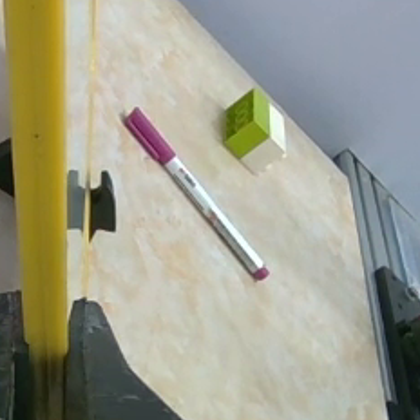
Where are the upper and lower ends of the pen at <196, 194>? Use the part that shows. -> <129, 112> and <265, 277>
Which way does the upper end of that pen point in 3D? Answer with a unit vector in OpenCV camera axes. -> (-0.63, -0.77, -0.12)
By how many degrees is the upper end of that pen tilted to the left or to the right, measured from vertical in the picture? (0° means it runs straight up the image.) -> left by 40°
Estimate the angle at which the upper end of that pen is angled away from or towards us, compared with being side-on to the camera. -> towards by 6°
